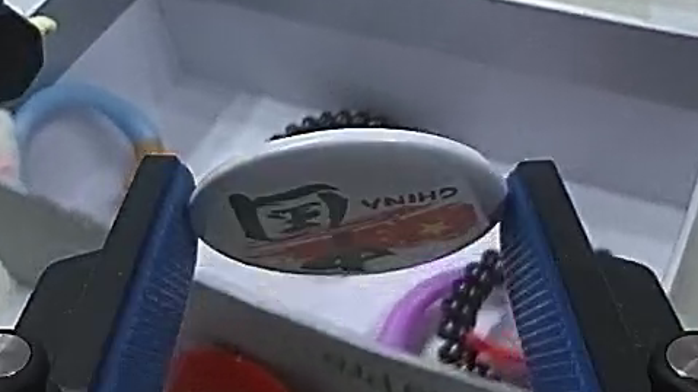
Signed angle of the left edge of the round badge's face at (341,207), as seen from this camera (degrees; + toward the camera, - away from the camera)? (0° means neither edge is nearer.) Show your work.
Normal (right, down, forward): [0.01, 0.66, -0.76]
Result: 1
